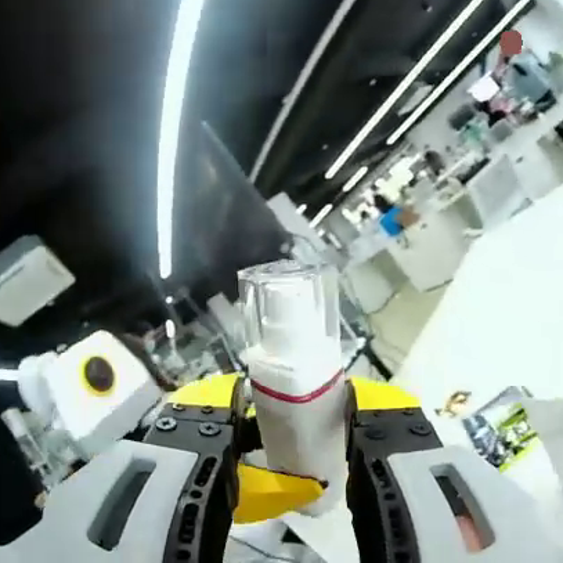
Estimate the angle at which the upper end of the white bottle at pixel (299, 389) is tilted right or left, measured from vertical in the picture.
Left by 9°.
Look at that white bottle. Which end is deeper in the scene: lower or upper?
Lower.
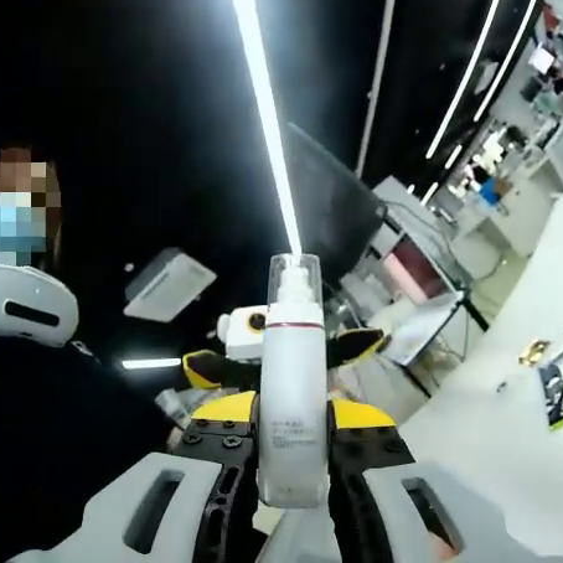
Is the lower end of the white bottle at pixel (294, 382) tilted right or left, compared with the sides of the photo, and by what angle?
Left by 1°.
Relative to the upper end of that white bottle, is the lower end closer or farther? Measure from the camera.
Closer.
